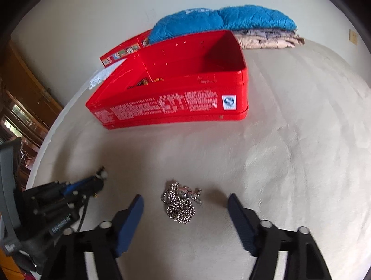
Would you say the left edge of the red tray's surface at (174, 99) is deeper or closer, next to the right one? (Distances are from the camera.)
deeper
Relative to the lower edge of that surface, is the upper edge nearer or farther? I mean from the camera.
nearer
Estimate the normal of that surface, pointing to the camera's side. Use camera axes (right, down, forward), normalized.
(-0.18, 0.80, -0.57)
